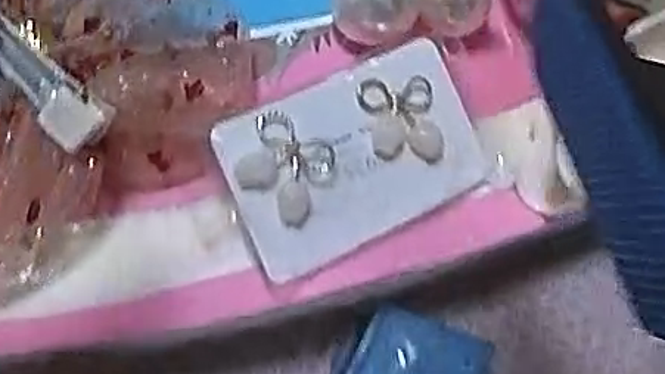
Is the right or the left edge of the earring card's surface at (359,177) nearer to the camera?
left

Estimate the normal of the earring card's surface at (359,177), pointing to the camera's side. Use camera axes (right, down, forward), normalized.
[0.40, -0.02, -0.92]

